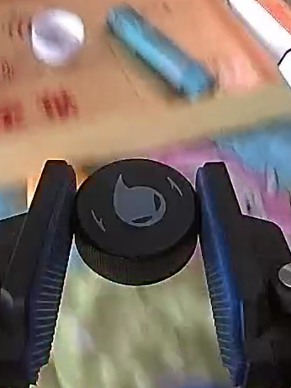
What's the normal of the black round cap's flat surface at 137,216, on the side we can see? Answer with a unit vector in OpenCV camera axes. (-0.01, -0.44, -0.90)
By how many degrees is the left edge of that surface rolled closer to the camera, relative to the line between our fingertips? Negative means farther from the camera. -2
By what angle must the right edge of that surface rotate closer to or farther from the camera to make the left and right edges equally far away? Turn it 1° farther from the camera.
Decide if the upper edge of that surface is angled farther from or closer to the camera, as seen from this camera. Farther.
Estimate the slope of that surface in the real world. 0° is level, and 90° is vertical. 14°.
